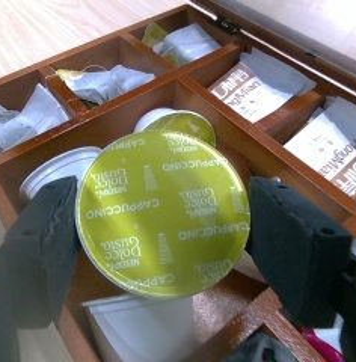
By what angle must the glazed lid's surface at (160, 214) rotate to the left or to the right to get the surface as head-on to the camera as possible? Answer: turn it 2 degrees left
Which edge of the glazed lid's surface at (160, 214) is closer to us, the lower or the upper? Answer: lower
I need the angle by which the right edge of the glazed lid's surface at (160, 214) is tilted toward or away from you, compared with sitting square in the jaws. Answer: 3 degrees toward
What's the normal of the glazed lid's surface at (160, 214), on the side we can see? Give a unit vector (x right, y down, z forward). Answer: [0.08, -0.30, -0.95]
